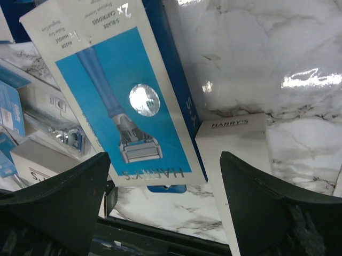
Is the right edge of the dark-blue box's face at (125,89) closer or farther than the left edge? Closer
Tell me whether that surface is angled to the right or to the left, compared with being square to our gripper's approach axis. Left
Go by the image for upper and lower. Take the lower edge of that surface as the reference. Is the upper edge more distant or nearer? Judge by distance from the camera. Nearer
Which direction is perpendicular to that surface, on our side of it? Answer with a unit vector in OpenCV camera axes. x=-0.33, y=0.49, z=-0.80
